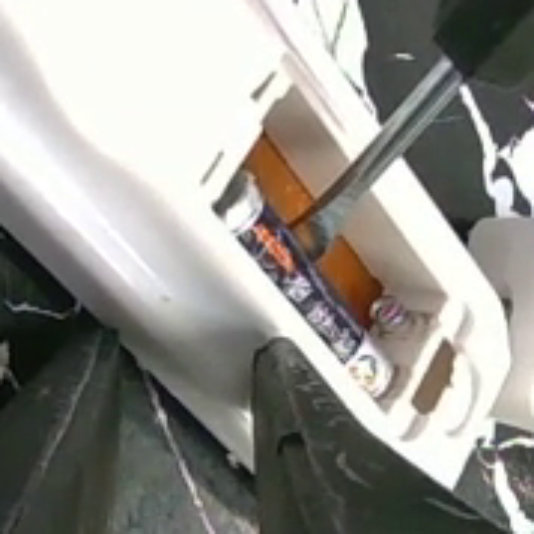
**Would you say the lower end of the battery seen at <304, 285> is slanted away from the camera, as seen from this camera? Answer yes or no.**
yes

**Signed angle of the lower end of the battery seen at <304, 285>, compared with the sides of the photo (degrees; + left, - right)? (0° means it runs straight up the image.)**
-39

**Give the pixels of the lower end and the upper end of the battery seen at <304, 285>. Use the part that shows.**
<386, 388> and <223, 185>

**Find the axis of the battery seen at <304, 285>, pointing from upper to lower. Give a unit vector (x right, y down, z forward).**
(0.51, 0.62, 0.59)

